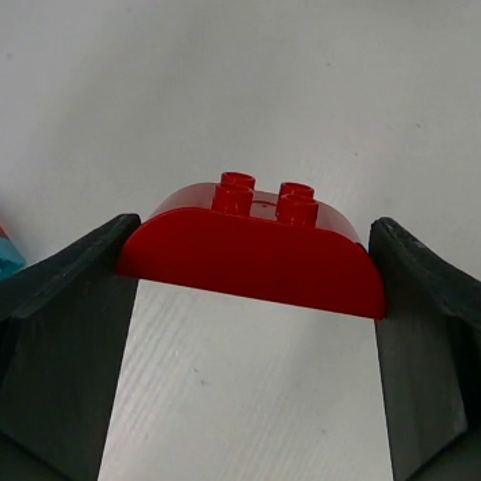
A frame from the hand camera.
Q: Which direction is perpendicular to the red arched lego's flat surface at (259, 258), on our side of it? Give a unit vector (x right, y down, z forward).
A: [-0.08, 0.34, -0.94]
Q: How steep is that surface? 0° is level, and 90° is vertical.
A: 30°.
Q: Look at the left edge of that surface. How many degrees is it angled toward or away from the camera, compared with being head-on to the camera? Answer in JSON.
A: {"direction": "away", "degrees": 3}
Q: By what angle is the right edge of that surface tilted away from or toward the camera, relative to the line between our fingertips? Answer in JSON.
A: {"direction": "toward", "degrees": 2}
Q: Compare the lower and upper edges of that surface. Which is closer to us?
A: The upper edge.
